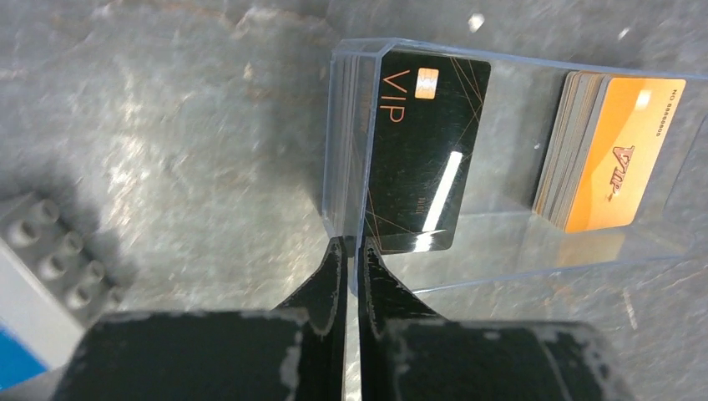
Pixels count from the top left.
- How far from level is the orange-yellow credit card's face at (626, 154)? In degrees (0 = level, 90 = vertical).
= 6°.
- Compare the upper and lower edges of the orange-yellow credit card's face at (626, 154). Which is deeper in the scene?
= Lower.
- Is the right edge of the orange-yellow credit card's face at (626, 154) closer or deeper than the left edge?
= Deeper.
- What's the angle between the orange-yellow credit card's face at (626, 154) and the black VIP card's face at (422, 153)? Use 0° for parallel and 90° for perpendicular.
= 6°.
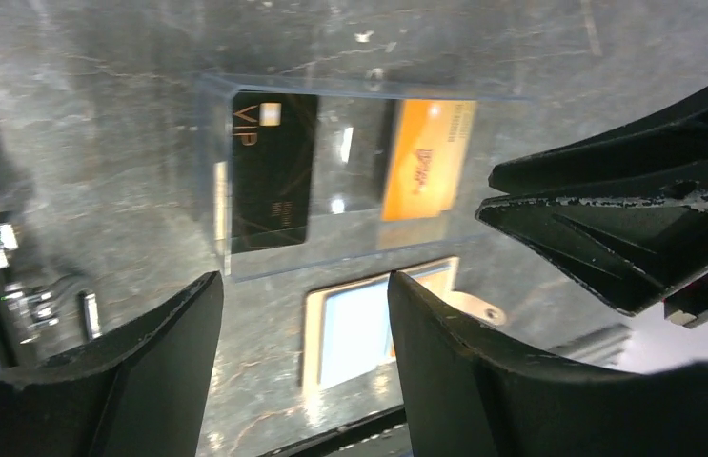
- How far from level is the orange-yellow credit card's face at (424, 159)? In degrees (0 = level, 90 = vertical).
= 1°.
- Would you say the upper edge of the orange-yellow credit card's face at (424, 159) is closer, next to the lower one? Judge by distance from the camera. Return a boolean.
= True
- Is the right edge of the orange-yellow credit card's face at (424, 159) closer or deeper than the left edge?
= Deeper.
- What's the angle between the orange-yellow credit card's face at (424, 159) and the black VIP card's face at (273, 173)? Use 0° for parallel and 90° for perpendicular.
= 1°.
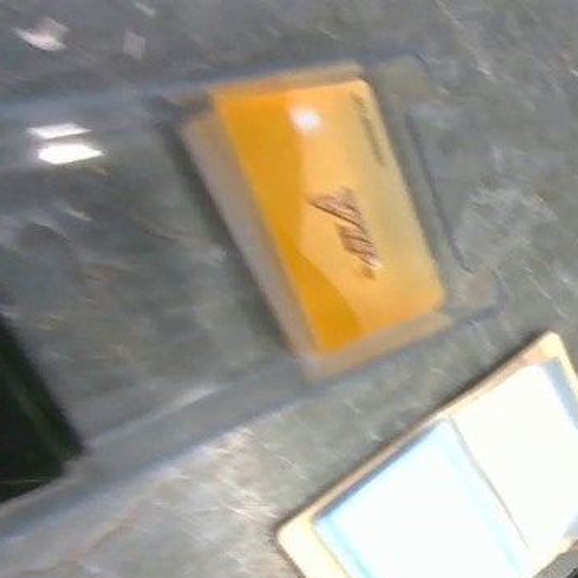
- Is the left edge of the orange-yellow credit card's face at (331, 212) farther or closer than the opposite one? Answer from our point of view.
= Closer.
